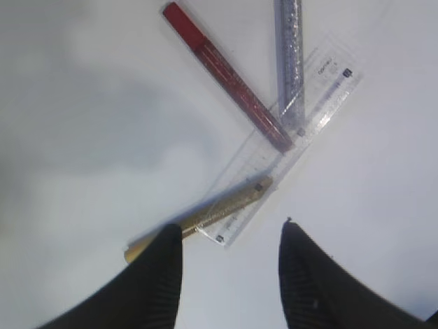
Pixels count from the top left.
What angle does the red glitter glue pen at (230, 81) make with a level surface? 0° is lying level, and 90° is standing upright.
1°

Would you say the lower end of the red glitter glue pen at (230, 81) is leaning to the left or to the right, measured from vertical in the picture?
Right

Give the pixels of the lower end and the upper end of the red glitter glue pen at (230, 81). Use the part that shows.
(288, 150) and (167, 5)

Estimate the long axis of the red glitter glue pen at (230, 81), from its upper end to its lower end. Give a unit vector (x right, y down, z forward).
[0.66, 0.73, 0.18]

